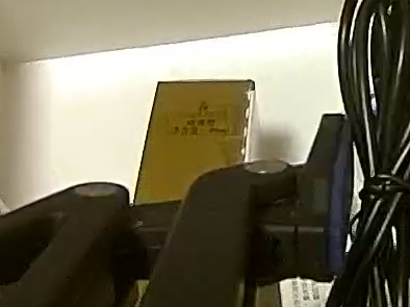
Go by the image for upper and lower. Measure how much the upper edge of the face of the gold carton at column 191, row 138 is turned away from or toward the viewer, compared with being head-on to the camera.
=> 43 degrees away from the viewer
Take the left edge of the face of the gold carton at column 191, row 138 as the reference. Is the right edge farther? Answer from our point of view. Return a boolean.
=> False
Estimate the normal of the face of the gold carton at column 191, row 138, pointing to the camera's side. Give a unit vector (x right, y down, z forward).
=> [-0.19, -0.65, -0.74]
